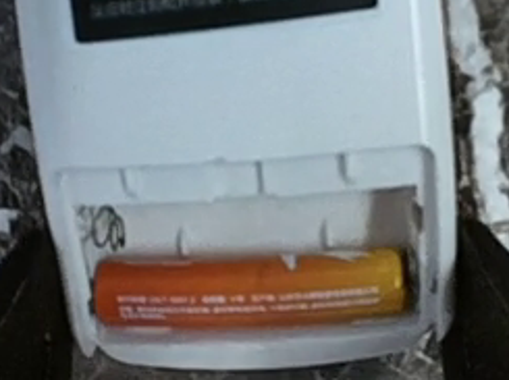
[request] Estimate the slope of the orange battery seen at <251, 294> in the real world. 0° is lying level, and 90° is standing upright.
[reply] 5 degrees
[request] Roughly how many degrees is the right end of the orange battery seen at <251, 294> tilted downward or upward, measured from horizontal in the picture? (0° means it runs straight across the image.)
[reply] 3 degrees upward
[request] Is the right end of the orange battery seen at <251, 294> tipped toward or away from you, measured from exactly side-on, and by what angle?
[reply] 5 degrees toward me
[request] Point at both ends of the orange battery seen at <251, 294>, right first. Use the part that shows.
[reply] <408, 280> and <94, 295>
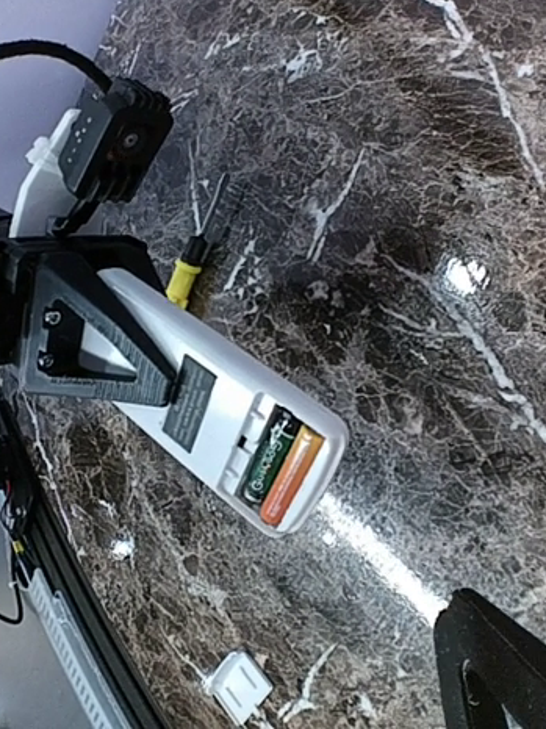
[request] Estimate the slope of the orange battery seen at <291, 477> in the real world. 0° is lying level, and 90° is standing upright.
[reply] 7 degrees
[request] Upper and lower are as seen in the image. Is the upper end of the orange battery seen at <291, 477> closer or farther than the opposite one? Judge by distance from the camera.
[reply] closer
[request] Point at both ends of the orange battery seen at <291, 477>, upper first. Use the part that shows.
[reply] <314, 430> and <267, 523>
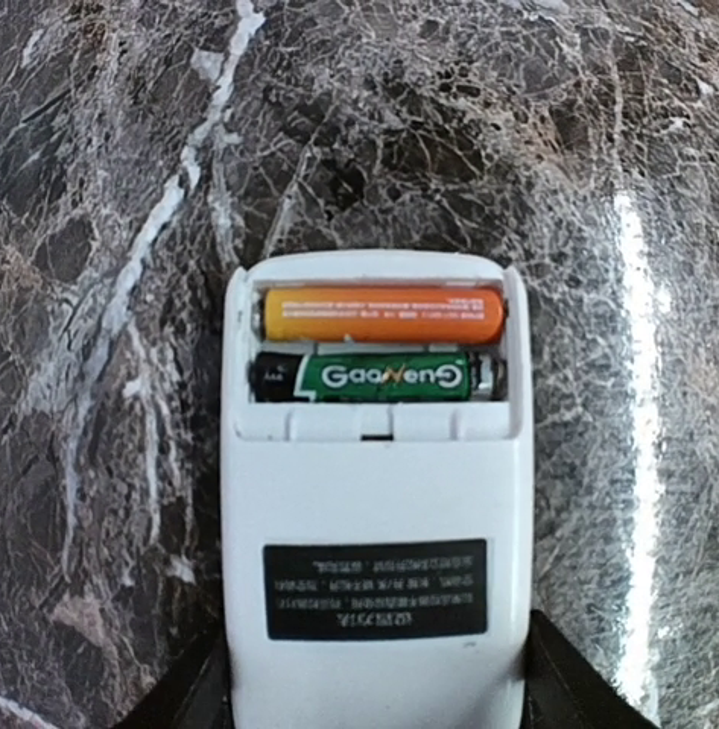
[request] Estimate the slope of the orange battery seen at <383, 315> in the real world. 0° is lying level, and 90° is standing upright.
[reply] 1 degree
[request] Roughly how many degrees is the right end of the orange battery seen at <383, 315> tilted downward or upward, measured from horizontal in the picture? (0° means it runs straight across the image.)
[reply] 1 degree downward
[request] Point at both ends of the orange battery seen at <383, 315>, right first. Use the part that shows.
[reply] <503, 317> and <263, 314>
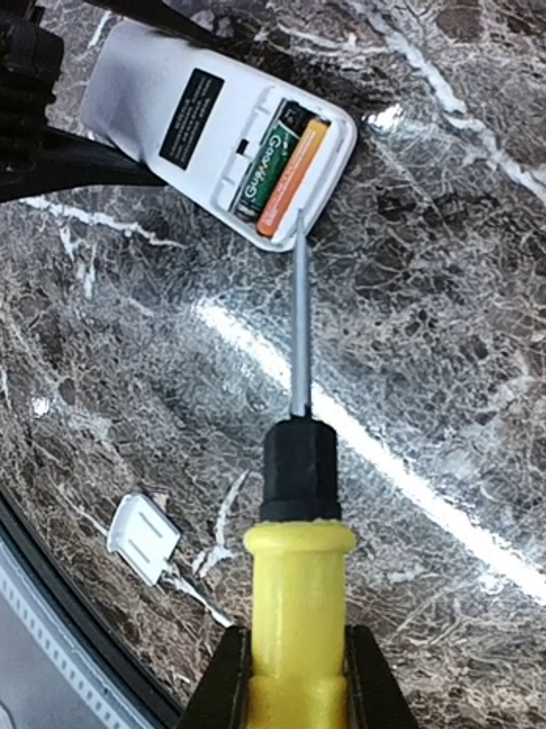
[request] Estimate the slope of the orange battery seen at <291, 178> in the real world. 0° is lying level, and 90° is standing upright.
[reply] 1 degree
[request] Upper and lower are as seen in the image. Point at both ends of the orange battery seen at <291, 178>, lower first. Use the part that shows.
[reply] <262, 235> and <321, 121>
